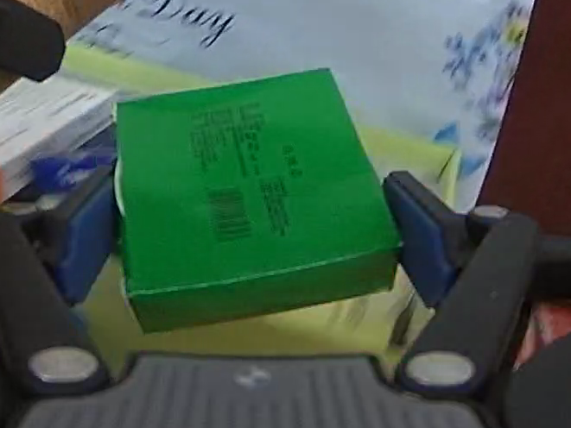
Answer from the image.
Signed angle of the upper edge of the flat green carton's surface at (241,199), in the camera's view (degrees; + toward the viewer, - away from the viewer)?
-35
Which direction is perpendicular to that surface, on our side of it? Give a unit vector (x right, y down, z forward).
(0.01, -0.56, -0.83)
